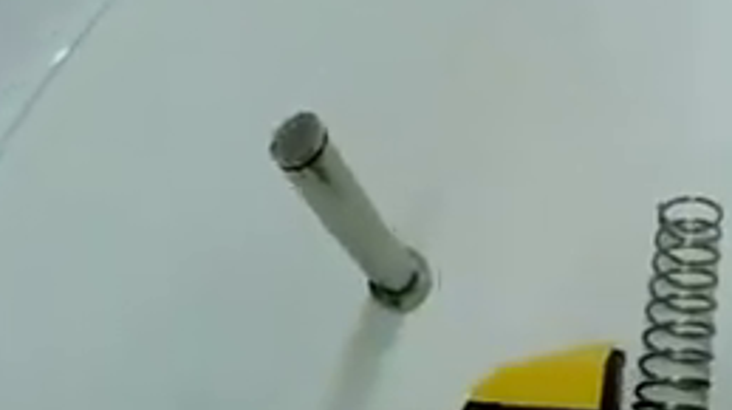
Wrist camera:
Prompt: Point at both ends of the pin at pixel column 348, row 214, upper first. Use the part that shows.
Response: column 284, row 120 and column 419, row 303

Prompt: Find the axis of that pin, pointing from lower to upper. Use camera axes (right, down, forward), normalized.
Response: [-0.38, -0.53, -0.76]

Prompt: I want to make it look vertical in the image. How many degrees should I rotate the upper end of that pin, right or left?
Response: turn it right by 37 degrees

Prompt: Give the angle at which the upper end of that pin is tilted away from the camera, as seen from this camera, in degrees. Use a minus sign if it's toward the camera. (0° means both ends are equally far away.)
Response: -51

